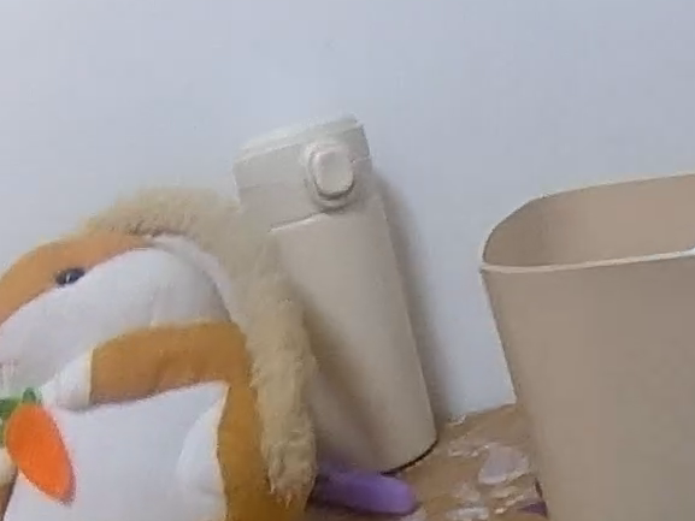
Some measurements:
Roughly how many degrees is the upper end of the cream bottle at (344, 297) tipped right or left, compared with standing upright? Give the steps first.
Ends: upper (304, 124); lower (390, 471)
Axis, lower to upper (right, down, forward): x=-0.25, y=-0.96, z=-0.15
Up: x=-0.26, y=-0.96, z=-0.13
Result: 0°
